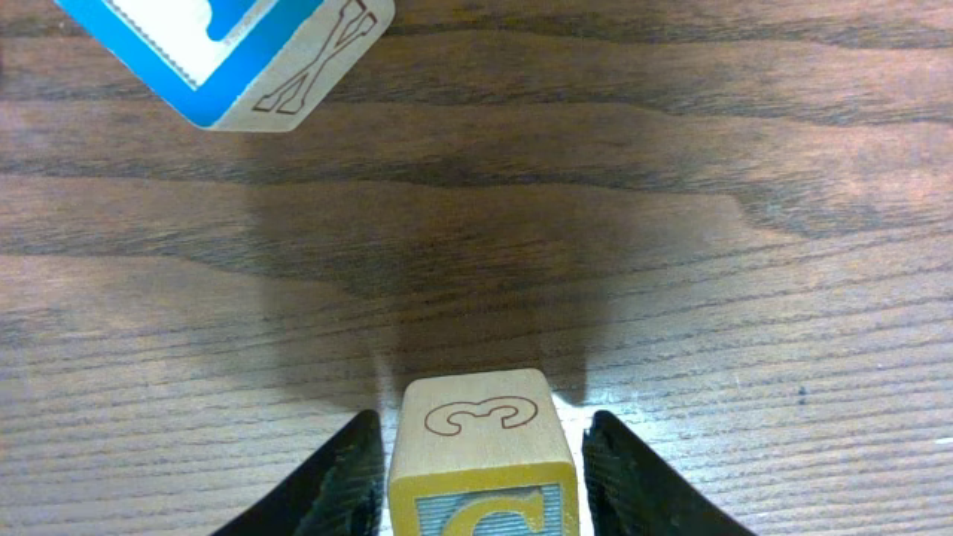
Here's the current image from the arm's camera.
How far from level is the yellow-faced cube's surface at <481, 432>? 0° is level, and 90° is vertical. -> 86°
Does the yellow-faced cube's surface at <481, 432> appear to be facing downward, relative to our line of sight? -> nope
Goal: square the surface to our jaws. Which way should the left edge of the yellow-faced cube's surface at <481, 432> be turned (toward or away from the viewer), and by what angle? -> turn it toward the viewer by 6°
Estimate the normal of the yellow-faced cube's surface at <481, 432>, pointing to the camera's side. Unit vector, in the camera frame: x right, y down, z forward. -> x=-0.10, y=-0.94, z=-0.32
